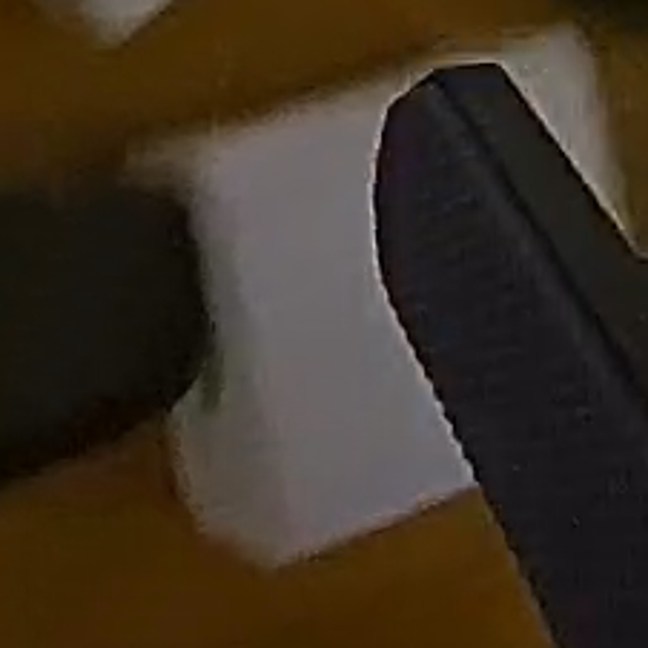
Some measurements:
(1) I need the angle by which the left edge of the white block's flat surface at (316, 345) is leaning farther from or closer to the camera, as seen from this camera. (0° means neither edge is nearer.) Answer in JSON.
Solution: {"direction": "closer", "degrees": 32}
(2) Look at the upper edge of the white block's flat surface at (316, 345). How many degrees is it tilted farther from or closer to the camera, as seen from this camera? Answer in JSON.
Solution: {"direction": "closer", "degrees": 8}
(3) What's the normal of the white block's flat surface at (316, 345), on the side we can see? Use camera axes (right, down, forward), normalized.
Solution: x=0.53, y=0.10, z=-0.84
